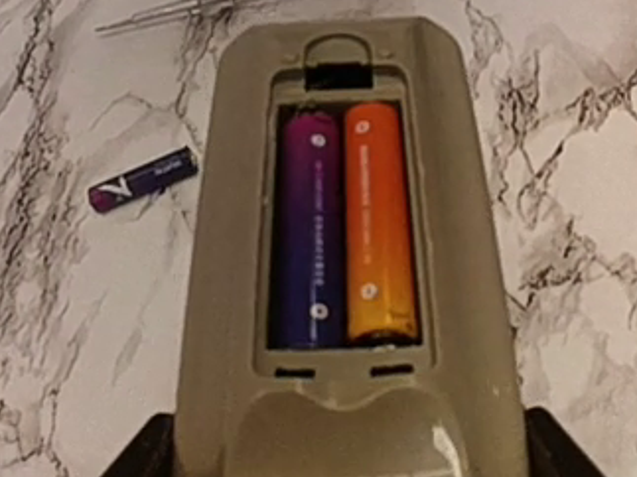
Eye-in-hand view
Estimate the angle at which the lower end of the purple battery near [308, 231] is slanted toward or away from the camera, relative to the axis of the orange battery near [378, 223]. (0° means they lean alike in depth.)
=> 1 degree away from the camera.
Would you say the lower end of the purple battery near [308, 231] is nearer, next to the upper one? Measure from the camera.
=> Yes.
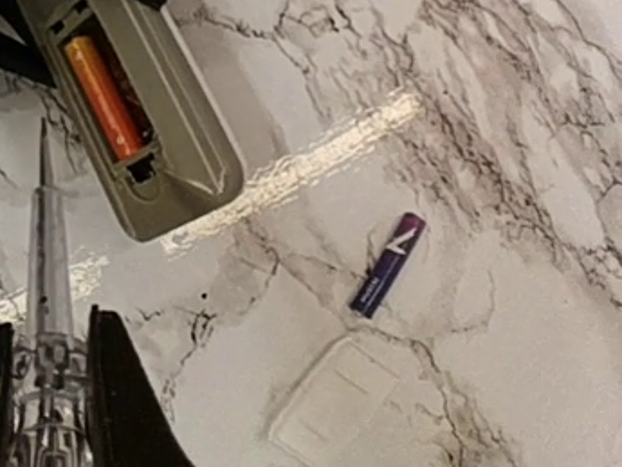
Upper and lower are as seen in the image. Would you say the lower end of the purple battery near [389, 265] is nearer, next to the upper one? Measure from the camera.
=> Yes.
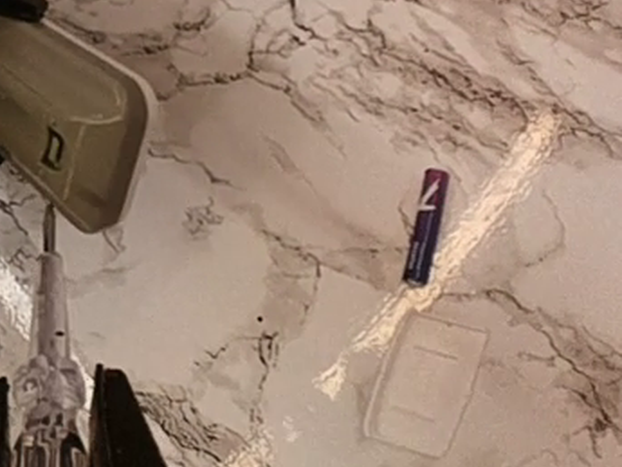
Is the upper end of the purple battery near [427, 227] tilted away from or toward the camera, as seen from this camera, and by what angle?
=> 12 degrees away from the camera.
